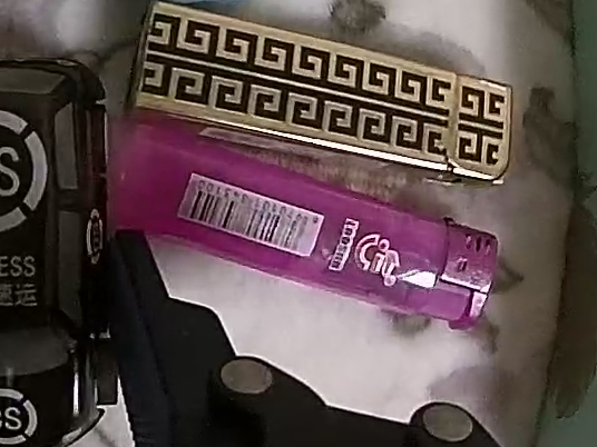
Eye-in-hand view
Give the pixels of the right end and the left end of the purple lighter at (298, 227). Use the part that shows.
(489, 291) and (104, 160)
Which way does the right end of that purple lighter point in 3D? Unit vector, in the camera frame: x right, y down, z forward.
(0.90, 0.31, 0.31)
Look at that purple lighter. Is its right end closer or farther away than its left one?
Farther away
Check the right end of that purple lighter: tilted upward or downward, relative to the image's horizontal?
Down
